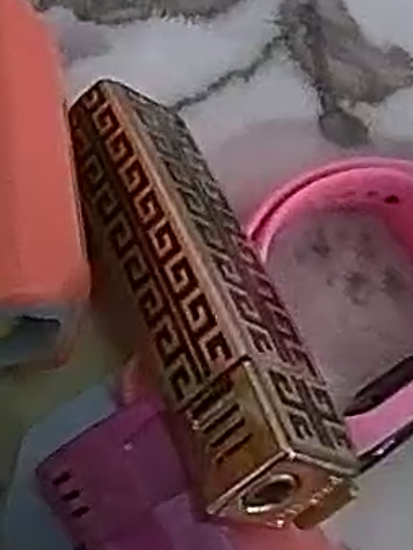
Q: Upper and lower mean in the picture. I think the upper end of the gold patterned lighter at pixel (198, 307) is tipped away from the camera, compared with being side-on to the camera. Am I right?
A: Yes.
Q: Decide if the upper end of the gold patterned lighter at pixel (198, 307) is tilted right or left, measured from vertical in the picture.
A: Left.
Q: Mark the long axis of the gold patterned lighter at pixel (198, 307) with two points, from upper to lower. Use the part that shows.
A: (96, 84) and (292, 533)
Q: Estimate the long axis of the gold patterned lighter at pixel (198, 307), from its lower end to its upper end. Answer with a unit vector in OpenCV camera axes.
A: (-0.33, -0.73, 0.59)
